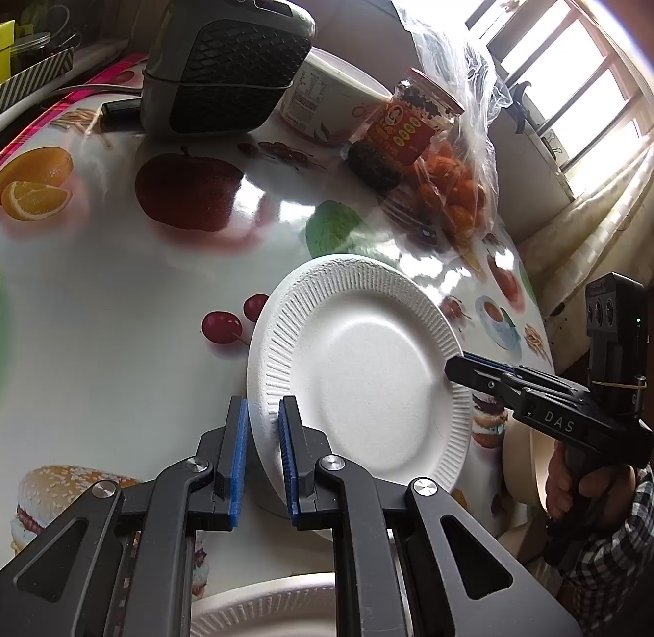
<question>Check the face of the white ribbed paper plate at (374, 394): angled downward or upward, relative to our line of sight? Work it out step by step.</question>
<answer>Normal (right, down, forward): x=0.51, y=-0.38, z=-0.77
Result: Up</answer>
